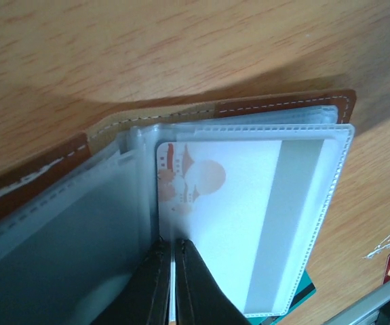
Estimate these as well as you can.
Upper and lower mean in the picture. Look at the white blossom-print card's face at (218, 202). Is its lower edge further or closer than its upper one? Further
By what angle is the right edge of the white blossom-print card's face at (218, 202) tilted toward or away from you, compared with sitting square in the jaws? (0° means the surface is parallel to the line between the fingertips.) 7° away from me
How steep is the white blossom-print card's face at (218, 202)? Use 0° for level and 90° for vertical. 15°
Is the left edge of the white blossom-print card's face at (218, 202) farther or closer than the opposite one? Closer
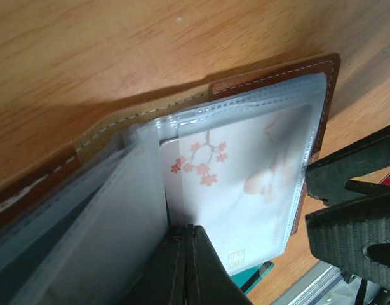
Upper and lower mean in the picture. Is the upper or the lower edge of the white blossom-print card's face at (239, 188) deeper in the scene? The lower edge
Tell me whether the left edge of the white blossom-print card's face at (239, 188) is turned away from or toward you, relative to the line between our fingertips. Toward me
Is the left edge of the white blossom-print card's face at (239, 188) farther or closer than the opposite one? Closer
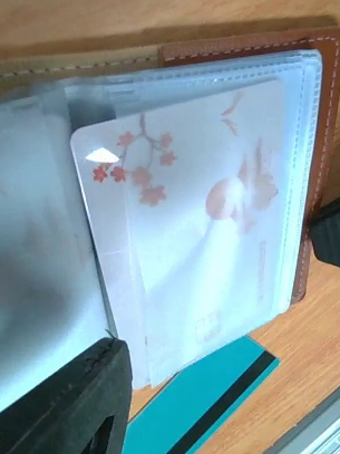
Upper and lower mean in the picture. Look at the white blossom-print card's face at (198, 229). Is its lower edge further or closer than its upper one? Further
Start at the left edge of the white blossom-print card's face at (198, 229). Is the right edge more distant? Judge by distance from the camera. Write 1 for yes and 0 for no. 1
